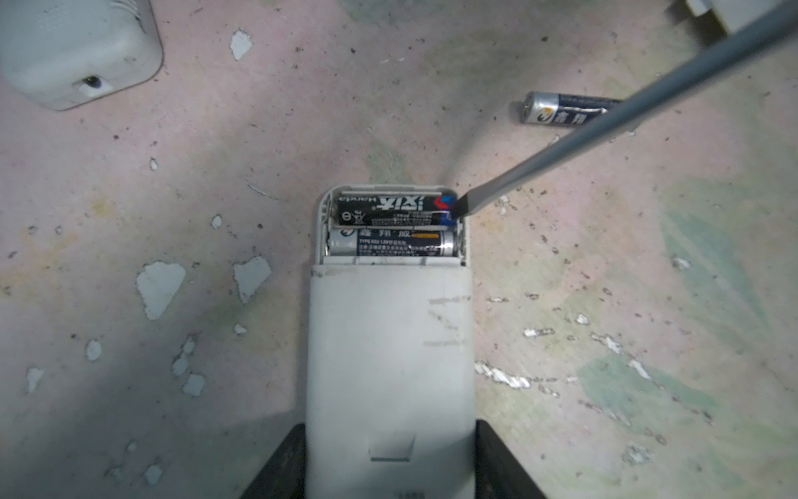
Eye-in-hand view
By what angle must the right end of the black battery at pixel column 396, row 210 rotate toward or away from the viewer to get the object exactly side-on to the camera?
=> Turn it 1° toward the viewer
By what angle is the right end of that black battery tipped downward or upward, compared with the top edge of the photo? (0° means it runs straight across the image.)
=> 1° down
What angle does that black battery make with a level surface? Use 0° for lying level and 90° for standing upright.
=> 1°
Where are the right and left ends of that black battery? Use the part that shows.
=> column 456, row 212 and column 336, row 210
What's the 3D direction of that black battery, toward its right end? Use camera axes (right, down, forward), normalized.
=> x=1.00, y=0.02, z=0.03
